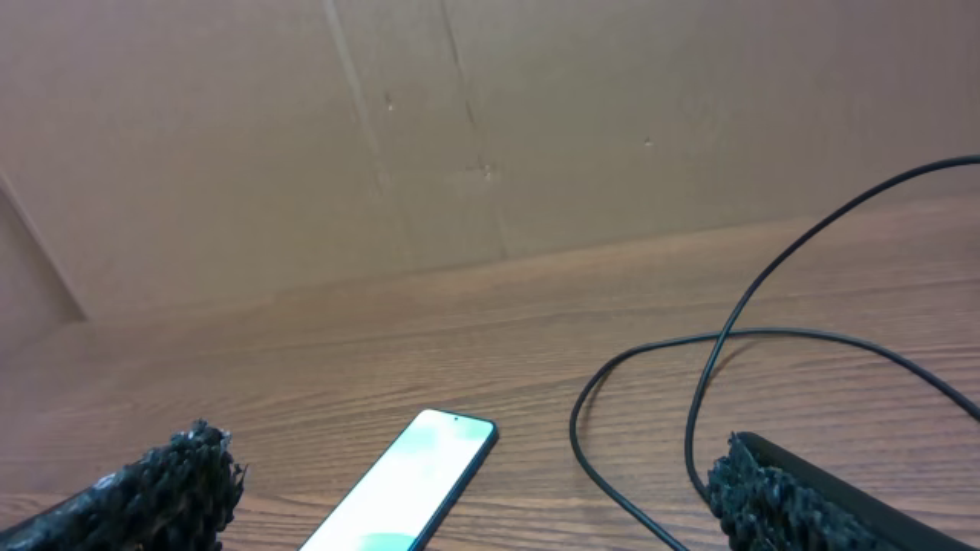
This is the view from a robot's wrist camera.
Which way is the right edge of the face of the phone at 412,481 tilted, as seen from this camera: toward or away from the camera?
toward the camera
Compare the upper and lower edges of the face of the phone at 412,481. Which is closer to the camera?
the lower edge
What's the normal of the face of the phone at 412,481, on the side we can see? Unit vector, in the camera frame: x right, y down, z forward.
x=-0.27, y=-0.87, z=-0.41
